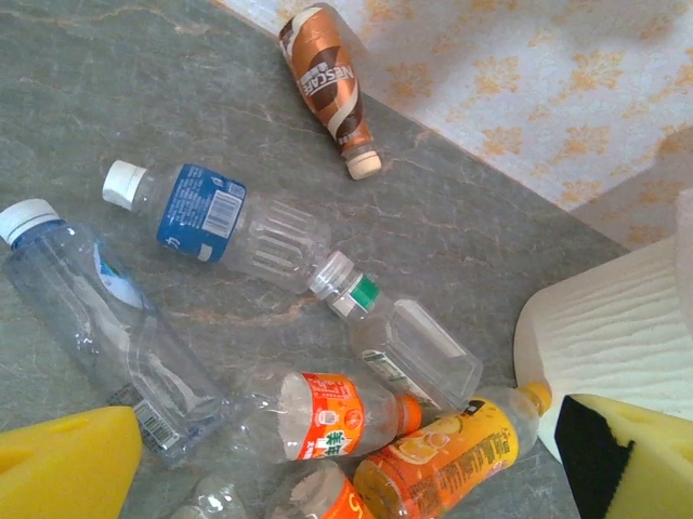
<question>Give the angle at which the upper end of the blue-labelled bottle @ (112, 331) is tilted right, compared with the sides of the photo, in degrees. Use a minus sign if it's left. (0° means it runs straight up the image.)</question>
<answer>-40</answer>
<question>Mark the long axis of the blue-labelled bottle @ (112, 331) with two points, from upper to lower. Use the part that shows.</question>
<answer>(10, 207) and (203, 441)</answer>
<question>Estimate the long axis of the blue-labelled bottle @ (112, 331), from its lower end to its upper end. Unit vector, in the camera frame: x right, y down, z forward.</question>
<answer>[-0.64, -0.77, -0.01]</answer>
